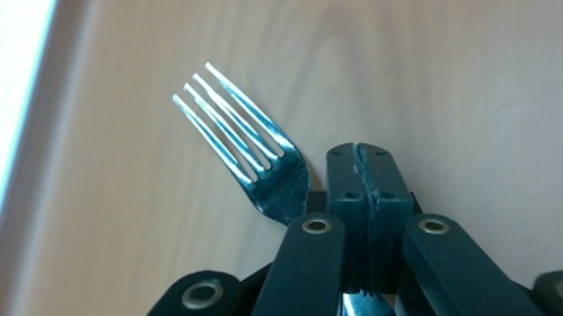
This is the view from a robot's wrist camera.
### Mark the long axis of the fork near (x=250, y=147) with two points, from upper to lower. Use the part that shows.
(x=193, y=72) and (x=302, y=214)

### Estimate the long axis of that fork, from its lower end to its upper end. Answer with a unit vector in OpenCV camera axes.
x=-0.55, y=-0.68, z=0.48

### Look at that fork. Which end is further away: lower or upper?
Upper

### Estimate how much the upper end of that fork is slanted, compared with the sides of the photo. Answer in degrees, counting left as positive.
38

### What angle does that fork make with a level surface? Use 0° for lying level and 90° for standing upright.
1°

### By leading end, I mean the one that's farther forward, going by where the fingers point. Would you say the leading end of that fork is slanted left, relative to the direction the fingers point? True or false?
True

